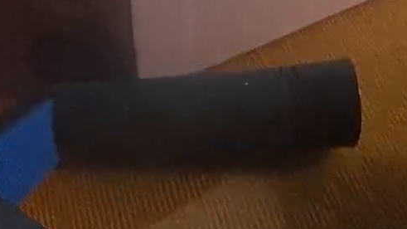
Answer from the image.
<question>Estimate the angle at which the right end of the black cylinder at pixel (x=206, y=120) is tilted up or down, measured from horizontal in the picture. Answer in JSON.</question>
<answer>{"direction": "up", "degrees": 5}</answer>
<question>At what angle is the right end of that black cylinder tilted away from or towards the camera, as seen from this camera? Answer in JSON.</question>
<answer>{"direction": "none", "degrees": 0}</answer>
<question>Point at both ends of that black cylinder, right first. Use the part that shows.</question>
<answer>(x=360, y=104) and (x=53, y=128)</answer>
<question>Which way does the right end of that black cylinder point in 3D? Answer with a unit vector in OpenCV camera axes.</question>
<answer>[1.00, -0.08, 0.00]</answer>
